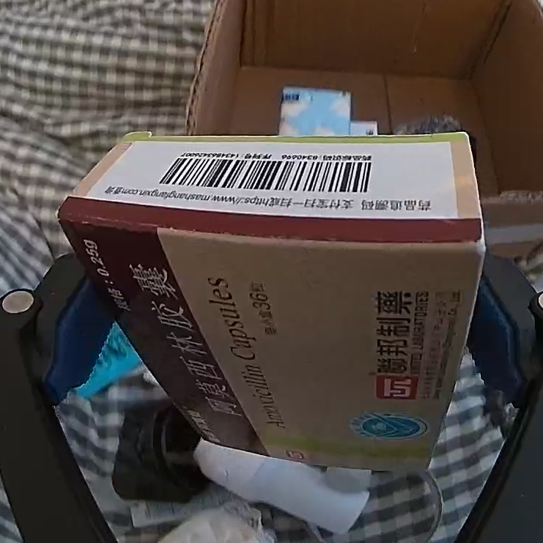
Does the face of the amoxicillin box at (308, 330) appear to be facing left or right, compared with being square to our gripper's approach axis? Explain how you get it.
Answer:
Normal (right, down, forward): x=-0.24, y=0.72, z=-0.65
Fingers: x=0.02, y=-0.62, z=0.79
Result: Left
